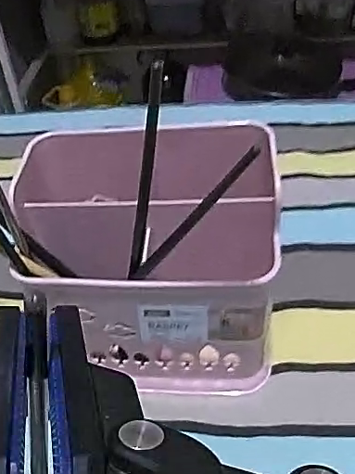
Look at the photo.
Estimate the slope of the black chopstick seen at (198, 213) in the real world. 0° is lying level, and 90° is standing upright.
4 degrees
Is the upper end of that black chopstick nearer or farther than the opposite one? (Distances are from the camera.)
farther
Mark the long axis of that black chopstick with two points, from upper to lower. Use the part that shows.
(259, 145) and (135, 280)
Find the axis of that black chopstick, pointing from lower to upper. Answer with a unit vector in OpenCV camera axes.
(0.60, -0.63, 0.49)
